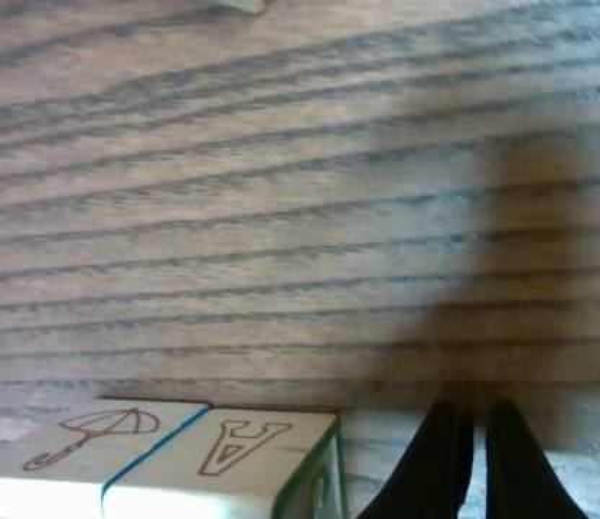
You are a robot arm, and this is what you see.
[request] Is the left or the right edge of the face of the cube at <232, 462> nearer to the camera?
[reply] right
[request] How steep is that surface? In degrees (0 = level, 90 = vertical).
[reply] 89 degrees
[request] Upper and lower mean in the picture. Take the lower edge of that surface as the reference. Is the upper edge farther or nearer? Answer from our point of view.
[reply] farther
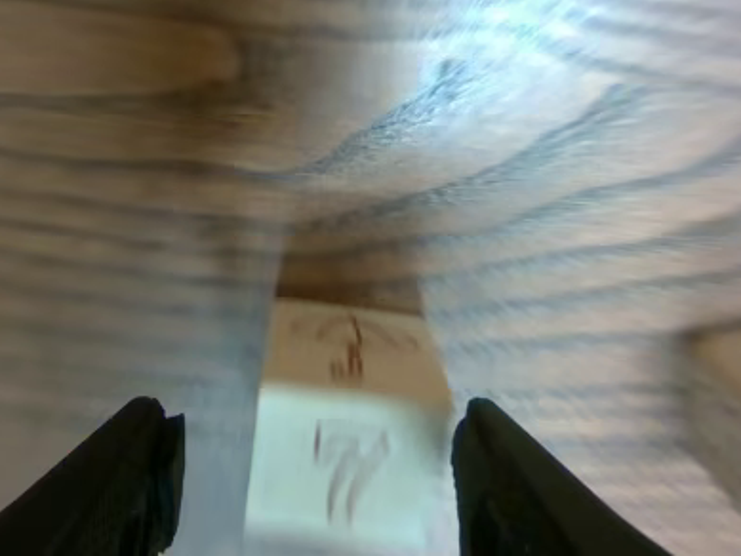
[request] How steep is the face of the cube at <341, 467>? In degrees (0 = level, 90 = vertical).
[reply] 14 degrees
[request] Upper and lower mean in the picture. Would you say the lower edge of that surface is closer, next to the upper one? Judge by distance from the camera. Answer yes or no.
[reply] no
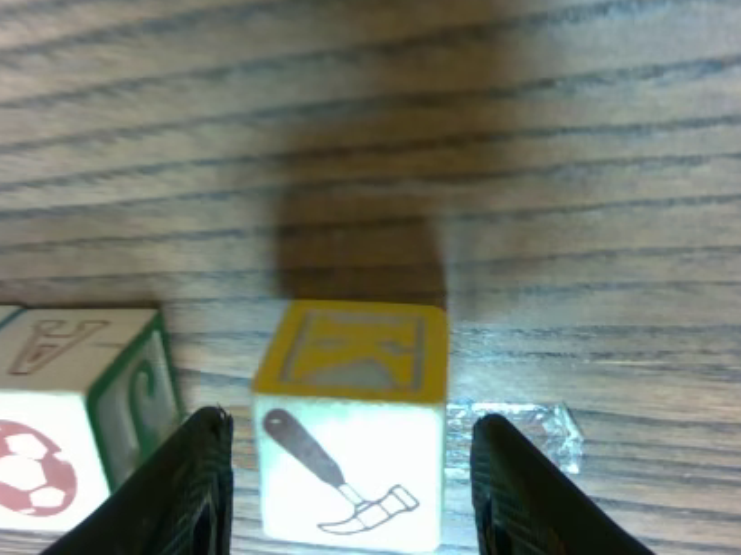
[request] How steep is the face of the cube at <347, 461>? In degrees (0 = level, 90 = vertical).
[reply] 5 degrees
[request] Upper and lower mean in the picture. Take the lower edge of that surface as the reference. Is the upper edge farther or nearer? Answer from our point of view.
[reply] nearer
